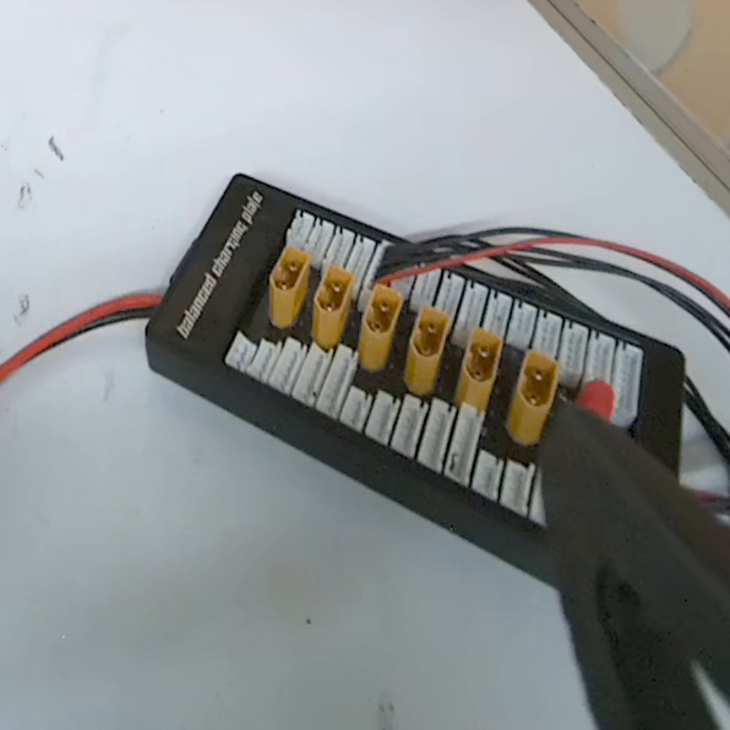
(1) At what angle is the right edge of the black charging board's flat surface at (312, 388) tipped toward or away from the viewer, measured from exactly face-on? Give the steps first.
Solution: Normal (right, down, forward): (0.08, -0.46, -0.89)
Result: away from the viewer by 2°
